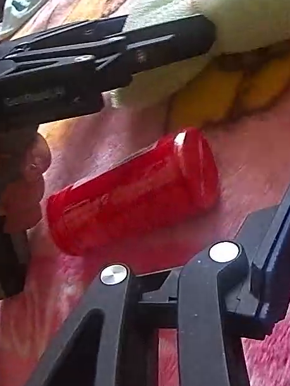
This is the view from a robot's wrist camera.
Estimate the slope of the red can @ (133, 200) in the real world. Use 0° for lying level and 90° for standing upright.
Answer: 1°.
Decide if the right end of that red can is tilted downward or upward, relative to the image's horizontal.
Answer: Up.
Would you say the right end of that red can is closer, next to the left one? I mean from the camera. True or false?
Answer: True.
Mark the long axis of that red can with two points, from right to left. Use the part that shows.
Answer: (217, 161) and (52, 238)
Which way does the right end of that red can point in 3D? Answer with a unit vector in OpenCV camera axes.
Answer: [0.74, -0.35, -0.58]
